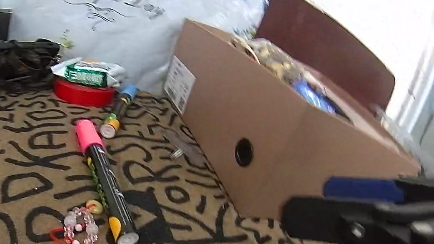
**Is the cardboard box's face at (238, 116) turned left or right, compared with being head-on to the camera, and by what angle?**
53 deg left

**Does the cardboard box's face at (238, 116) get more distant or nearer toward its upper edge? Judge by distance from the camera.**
more distant

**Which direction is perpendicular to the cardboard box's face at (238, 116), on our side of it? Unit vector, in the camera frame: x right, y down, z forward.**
(-0.83, -0.14, -0.54)

